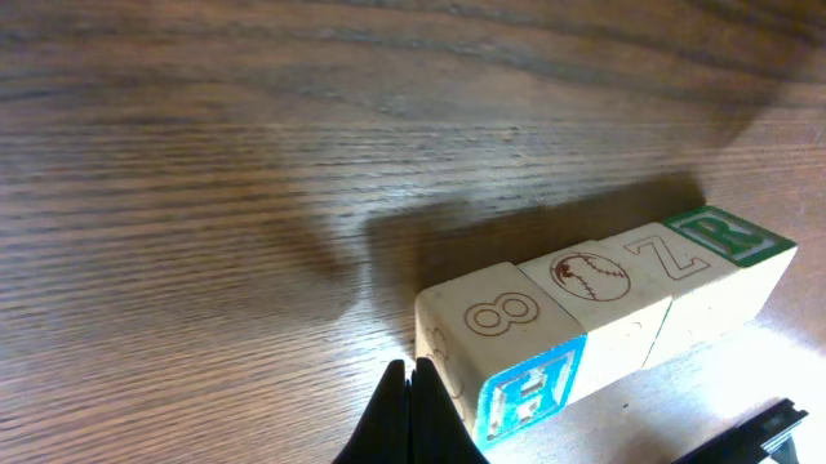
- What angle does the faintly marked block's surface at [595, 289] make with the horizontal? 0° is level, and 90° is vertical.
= 87°
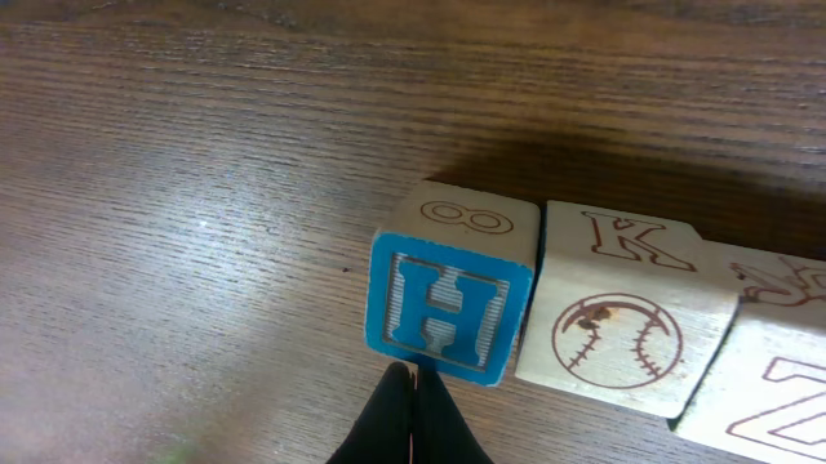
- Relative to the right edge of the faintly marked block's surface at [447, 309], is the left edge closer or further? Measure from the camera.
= Further
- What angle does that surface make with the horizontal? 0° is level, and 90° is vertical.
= 1°
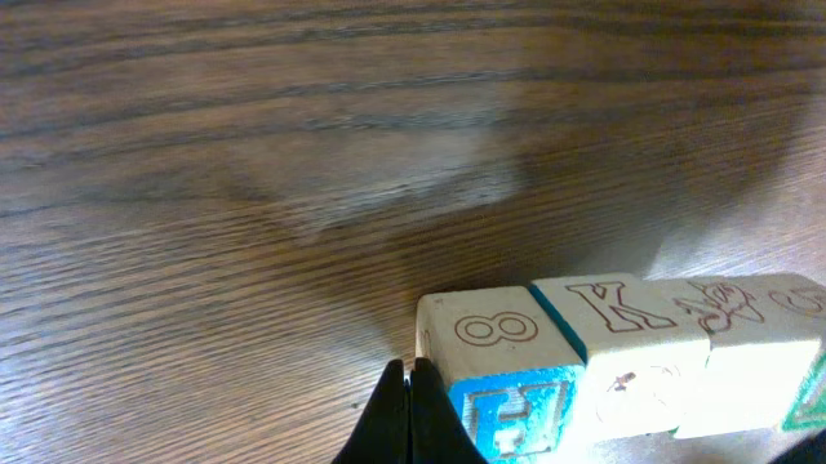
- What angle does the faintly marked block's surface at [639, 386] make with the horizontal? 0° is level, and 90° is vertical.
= 13°
